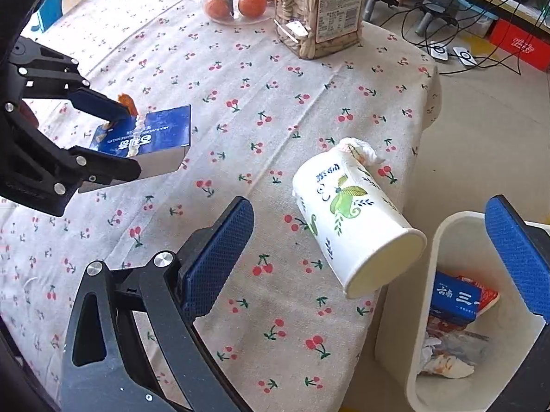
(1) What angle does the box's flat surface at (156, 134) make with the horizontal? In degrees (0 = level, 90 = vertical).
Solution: 16°
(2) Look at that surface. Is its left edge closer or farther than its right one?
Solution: Farther
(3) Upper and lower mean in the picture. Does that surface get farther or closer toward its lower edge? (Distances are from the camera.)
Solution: Closer
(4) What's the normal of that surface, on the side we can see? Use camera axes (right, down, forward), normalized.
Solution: [-0.11, -0.61, -0.79]
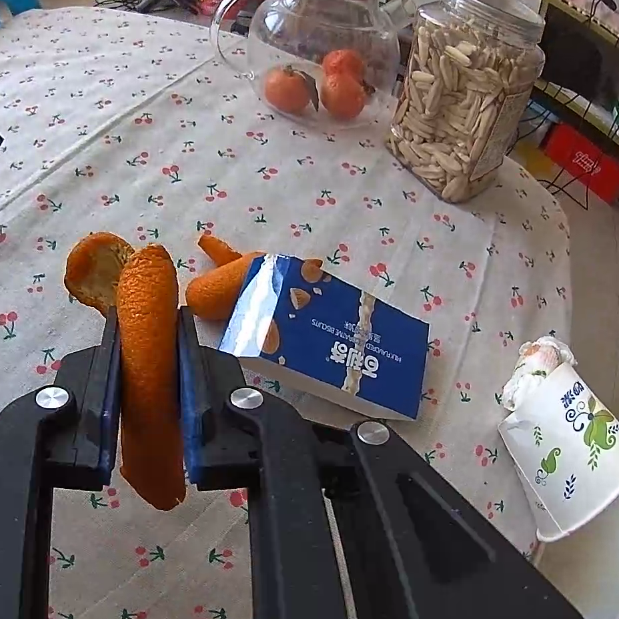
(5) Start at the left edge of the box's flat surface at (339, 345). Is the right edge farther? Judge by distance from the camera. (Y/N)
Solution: Y
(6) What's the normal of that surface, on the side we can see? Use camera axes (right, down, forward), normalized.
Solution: [0.42, -0.36, -0.83]
